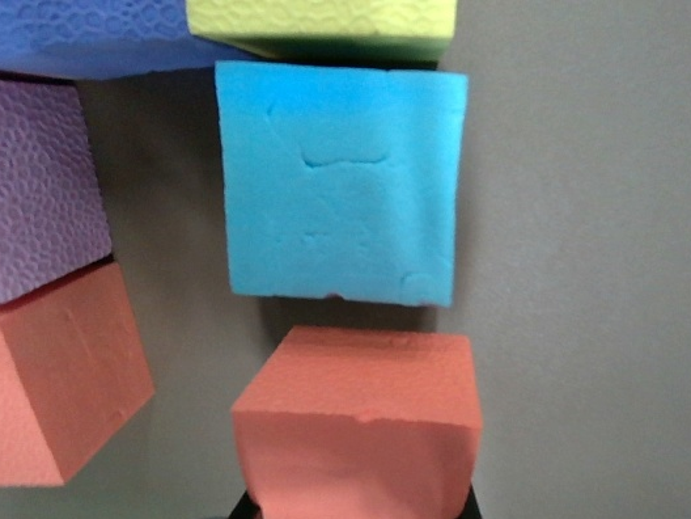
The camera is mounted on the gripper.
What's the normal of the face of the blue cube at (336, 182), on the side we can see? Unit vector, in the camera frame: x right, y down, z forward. (-0.15, 0.26, -0.95)
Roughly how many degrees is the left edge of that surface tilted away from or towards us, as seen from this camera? away from us by 9 degrees
